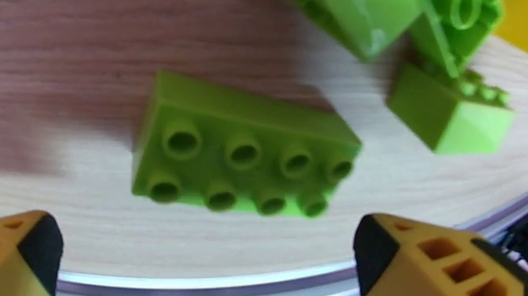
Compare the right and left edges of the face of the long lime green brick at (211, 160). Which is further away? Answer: Right.
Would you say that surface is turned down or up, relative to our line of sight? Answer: Down.
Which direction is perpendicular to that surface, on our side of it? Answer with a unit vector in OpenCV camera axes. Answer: [0.28, 0.52, -0.81]
